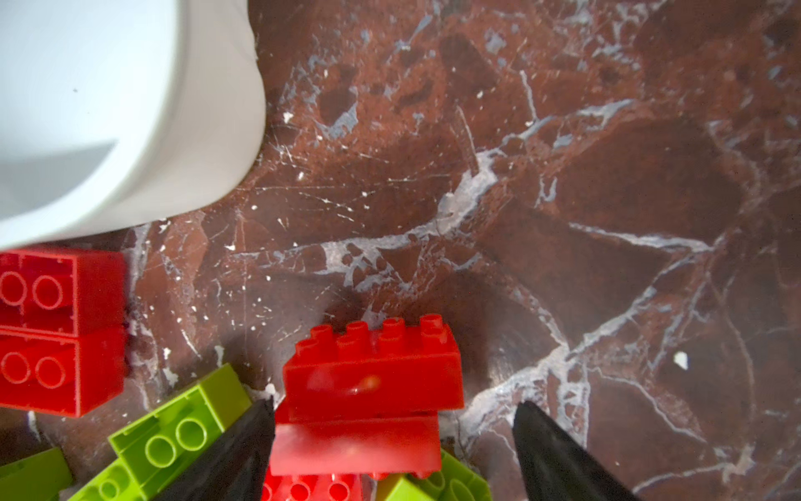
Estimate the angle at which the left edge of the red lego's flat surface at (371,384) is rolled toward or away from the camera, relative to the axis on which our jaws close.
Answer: 5° away from the camera.
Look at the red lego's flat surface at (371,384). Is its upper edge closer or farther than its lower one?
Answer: Closer.
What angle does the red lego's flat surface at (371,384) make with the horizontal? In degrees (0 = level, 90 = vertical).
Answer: 0°.
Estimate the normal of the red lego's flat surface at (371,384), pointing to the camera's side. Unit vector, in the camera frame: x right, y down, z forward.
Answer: x=-0.04, y=0.07, z=-1.00
